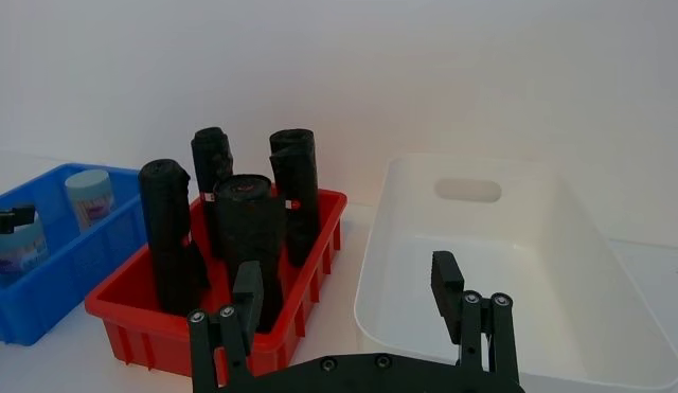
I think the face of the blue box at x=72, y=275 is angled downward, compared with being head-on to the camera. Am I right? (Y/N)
Y
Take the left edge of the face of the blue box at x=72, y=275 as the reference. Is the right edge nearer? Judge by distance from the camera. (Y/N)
N
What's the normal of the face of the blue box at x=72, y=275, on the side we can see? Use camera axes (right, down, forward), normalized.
[0.96, 0.18, -0.19]
